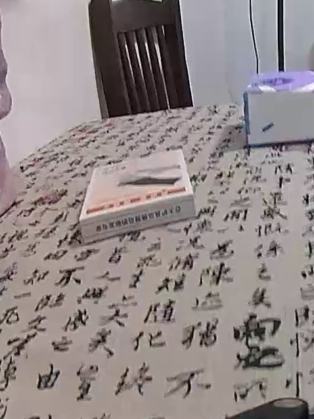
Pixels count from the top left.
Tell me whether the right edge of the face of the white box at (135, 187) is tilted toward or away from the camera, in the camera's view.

Toward the camera

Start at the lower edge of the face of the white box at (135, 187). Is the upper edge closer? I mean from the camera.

No

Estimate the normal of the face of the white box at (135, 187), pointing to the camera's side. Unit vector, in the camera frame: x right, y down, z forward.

[-0.20, -0.91, -0.37]

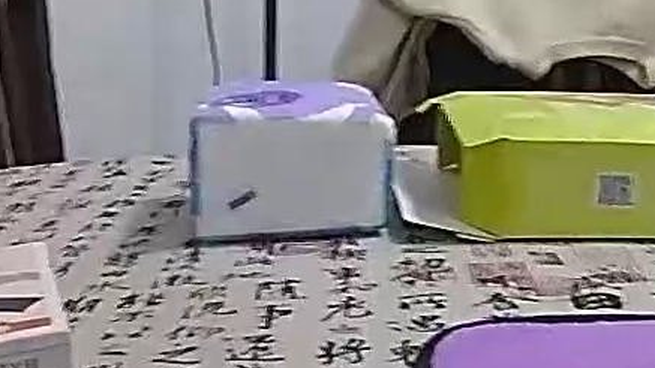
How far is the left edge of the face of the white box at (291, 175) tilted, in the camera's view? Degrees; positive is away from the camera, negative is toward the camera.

-1

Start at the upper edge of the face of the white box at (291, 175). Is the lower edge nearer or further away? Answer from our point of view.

Further away

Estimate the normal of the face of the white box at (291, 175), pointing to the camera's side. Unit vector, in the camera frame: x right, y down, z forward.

[0.04, 0.21, -0.98]

